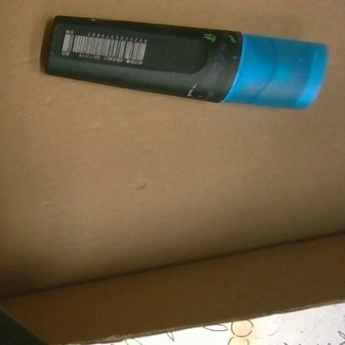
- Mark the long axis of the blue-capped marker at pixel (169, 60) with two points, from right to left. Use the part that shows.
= (324, 81) and (46, 42)
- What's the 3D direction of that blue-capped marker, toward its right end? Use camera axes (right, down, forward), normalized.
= x=0.92, y=0.21, z=0.33
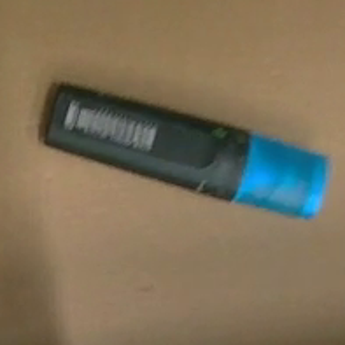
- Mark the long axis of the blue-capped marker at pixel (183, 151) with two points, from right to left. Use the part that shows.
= (326, 190) and (46, 114)
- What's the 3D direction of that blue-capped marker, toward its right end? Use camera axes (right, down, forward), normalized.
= x=0.95, y=0.26, z=0.18
